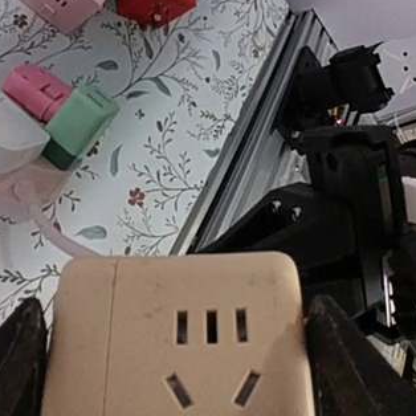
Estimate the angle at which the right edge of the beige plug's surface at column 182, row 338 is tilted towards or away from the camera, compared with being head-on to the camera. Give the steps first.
Normal (right, down, forward): x=0.06, y=-0.39, z=-0.92
Result: Away by 1 deg.
